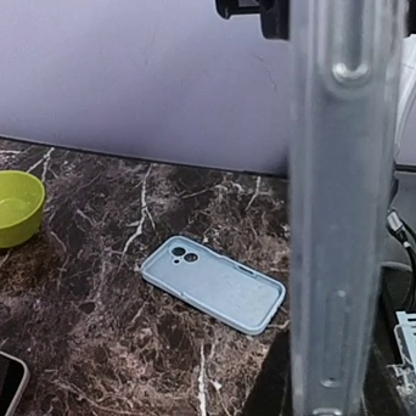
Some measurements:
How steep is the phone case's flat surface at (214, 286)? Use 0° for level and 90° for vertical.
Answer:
0 deg
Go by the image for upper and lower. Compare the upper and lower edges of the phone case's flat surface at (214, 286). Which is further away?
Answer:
The upper edge
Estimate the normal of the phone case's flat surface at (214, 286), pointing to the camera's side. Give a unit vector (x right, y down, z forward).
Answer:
[0.05, -0.79, -0.61]
